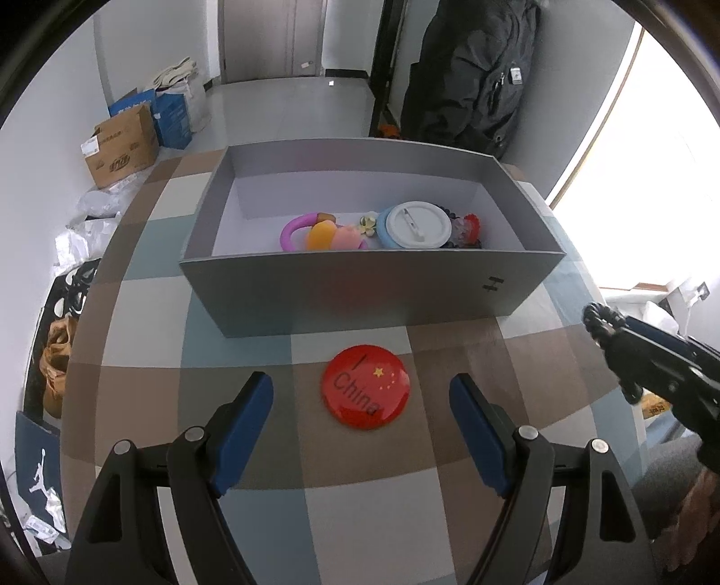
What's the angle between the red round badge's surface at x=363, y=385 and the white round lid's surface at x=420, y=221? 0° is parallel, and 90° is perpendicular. 11°.
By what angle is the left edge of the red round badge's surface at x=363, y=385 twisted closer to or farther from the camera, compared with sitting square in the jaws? 0°.
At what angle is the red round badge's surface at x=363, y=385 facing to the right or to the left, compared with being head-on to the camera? 1° right.
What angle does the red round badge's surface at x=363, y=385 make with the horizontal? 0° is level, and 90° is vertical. 6°.
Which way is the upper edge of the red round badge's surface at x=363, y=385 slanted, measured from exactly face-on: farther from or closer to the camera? Farther.
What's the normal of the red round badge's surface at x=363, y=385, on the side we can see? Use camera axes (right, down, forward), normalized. x=0.01, y=-0.56, z=-0.83
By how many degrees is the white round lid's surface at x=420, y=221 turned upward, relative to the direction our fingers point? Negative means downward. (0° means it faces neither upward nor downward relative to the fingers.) 38
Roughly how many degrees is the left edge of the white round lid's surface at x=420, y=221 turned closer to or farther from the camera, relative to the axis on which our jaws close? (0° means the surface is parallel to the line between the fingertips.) 7° farther.
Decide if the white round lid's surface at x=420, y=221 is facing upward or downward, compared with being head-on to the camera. Up.
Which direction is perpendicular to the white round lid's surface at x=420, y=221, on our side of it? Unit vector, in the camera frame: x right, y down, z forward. x=-0.11, y=-0.43, z=-0.90
